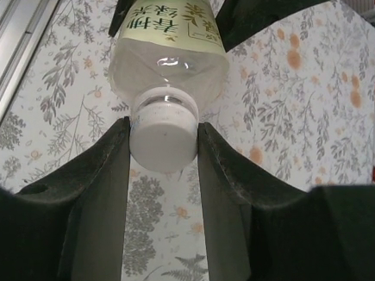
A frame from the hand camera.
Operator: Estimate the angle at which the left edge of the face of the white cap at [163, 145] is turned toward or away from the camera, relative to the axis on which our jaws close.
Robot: 0 degrees
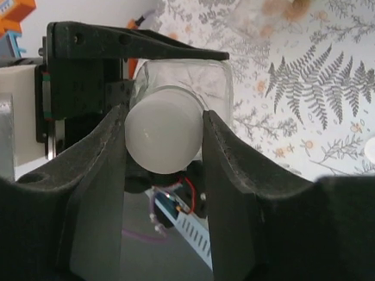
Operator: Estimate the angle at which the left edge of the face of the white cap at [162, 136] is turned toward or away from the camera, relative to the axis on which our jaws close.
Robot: 0 degrees
